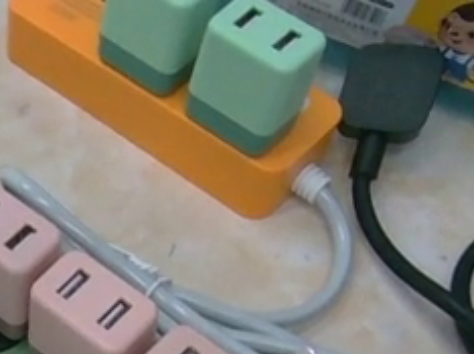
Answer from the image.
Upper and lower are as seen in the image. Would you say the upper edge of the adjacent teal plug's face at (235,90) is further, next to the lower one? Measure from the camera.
nope
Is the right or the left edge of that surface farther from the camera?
the left edge
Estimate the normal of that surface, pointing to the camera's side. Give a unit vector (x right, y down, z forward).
(-0.57, 0.52, -0.64)
